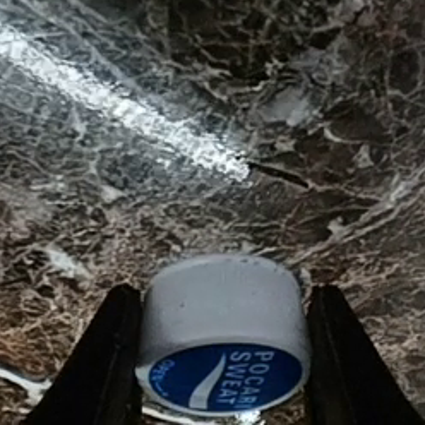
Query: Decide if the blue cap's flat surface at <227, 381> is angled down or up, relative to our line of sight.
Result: down
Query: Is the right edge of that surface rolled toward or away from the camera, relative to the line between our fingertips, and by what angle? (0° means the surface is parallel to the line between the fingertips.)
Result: away by 3 degrees
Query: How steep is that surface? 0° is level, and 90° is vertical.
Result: 2 degrees
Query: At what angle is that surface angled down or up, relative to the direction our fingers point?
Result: up by 6 degrees
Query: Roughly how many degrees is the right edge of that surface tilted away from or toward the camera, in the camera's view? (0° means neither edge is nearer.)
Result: away by 5 degrees
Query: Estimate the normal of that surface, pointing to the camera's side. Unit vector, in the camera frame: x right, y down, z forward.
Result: [0.02, 0.62, -0.78]
